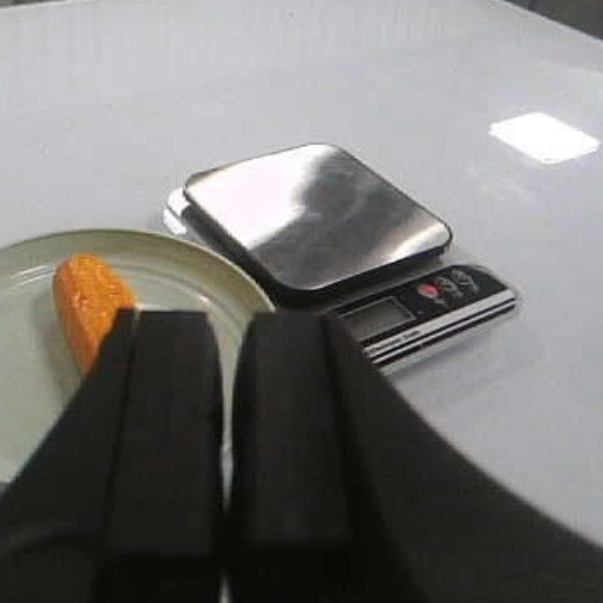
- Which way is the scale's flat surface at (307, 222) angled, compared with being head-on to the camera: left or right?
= right
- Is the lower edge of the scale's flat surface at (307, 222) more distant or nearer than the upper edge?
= nearer
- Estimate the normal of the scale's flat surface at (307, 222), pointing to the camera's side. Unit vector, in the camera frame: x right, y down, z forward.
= x=0.13, y=-0.76, z=-0.63
